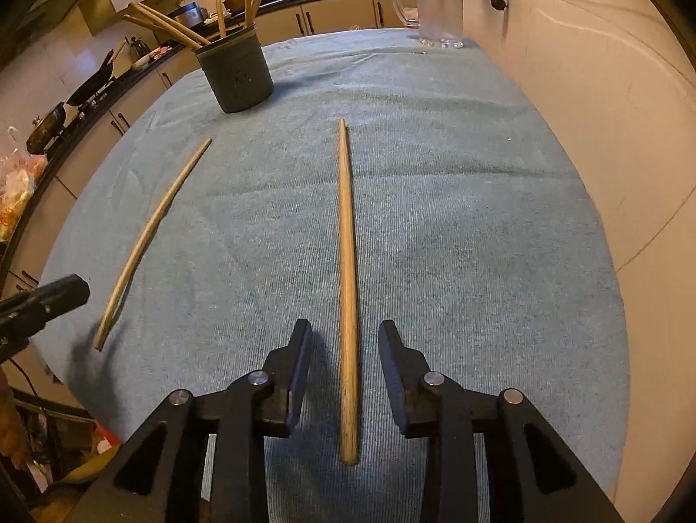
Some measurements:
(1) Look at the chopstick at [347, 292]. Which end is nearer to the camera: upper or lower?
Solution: lower
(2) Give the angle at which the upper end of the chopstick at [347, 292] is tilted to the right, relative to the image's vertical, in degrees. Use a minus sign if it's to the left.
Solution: -1
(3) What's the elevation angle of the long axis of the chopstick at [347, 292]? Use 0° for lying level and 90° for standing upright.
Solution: 1°
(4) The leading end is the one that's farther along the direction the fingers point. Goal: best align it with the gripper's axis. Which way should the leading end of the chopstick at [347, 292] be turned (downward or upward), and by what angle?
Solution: turn it 45° down
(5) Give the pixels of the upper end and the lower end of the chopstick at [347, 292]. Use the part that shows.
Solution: [342, 118] and [351, 464]
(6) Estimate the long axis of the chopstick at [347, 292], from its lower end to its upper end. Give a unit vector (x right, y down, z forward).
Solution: [-0.02, -0.87, 0.49]
